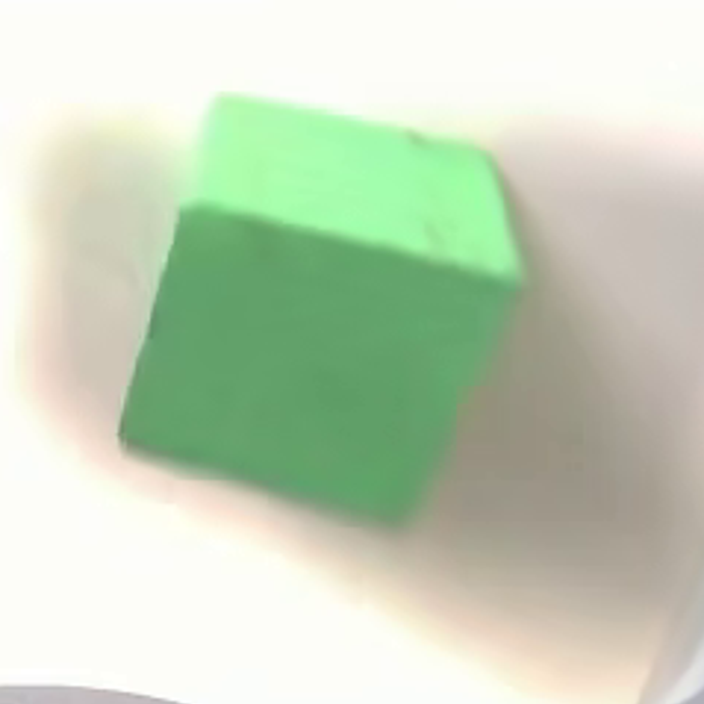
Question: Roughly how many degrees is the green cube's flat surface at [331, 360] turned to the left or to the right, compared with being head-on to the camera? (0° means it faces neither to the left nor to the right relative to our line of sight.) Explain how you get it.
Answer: Normal (right, down, forward): x=0.01, y=0.48, z=-0.88
Result: 0 degrees

